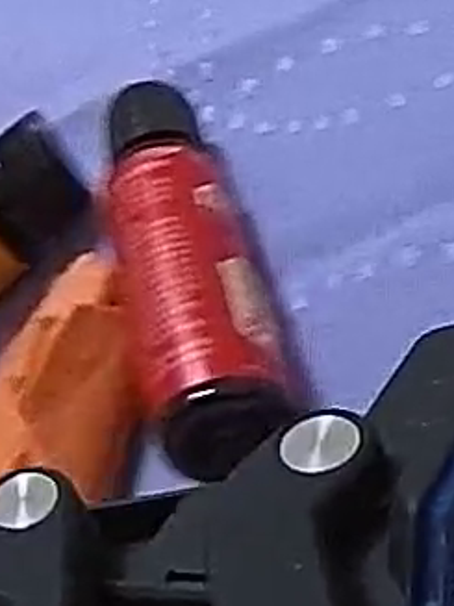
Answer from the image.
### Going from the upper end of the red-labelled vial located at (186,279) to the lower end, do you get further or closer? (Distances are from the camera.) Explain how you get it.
Ends: lower (243,473); upper (145,81)
Axis, upper to lower (right, down, forward): (0.20, 0.75, -0.63)
Result: Closer

